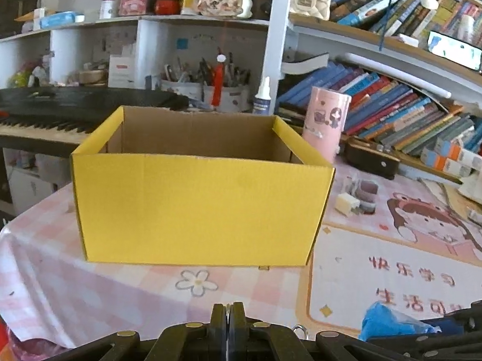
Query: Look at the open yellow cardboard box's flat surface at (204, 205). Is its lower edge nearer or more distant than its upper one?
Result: More distant
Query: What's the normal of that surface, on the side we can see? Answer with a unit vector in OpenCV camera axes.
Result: [0.15, 0.43, -0.89]
